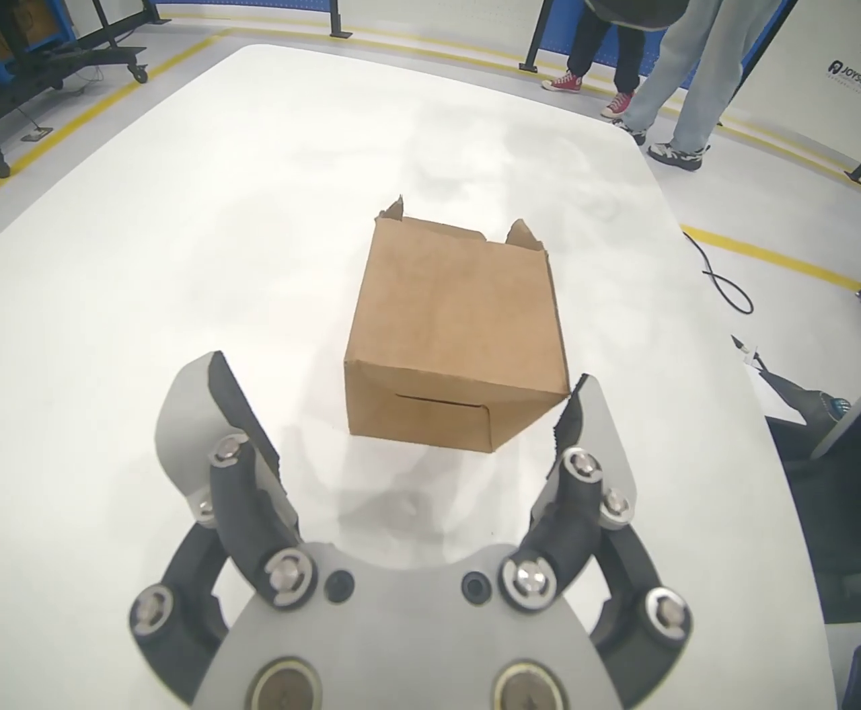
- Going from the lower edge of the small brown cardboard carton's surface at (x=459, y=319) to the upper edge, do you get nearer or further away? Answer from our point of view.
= Further away.
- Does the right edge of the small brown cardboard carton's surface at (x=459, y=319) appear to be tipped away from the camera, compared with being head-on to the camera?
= Yes.
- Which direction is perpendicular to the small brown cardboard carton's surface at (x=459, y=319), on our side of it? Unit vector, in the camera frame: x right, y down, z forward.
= (0.17, -0.51, -0.85)
